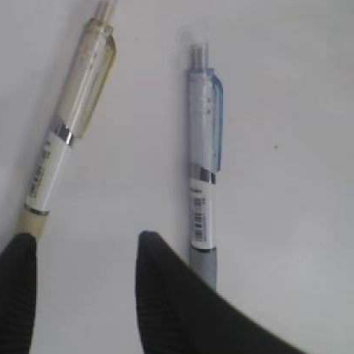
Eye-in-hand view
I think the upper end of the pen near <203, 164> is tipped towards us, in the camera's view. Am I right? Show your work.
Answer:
Ends: upper <207, 43>; lower <200, 286>
Axis, lower to upper (right, down, forward): x=0.02, y=-0.97, z=-0.25
Result: Yep
